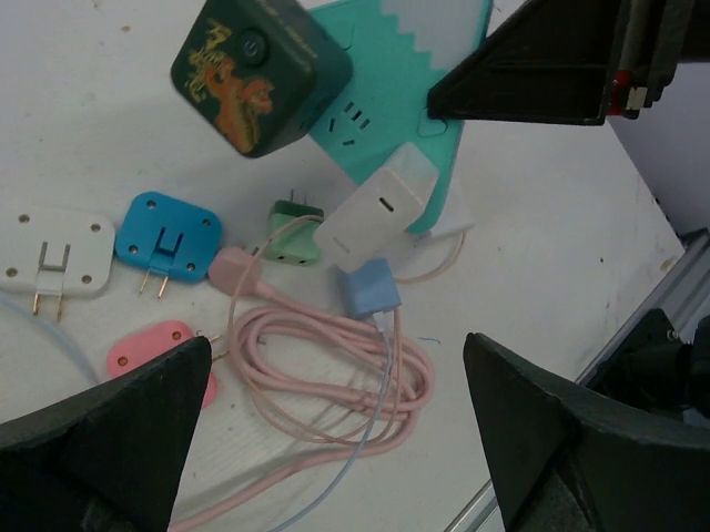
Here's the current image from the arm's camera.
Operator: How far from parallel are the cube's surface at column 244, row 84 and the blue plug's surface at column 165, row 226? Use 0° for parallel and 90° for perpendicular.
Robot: 53°
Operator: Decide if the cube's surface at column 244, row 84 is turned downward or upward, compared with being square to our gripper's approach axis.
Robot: Upward
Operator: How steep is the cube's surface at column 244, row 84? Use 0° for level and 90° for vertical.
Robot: 53°
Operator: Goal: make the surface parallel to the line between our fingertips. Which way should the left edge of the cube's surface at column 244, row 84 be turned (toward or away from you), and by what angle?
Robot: Turn it 14° toward me
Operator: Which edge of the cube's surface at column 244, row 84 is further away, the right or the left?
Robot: The left edge
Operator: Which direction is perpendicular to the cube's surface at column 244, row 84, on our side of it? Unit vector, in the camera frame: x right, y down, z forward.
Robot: [-0.25, 0.37, -0.89]
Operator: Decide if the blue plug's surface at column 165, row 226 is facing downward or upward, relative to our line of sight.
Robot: Upward
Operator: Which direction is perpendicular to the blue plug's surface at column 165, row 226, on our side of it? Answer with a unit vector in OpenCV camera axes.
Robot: [0.40, -0.24, -0.89]
